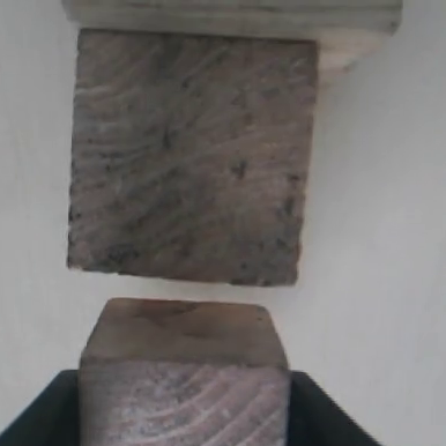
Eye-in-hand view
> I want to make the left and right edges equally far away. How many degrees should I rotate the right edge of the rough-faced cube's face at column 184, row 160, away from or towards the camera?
turn it away from the camera by 4°
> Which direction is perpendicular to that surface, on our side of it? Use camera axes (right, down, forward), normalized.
[0.00, 0.08, -1.00]
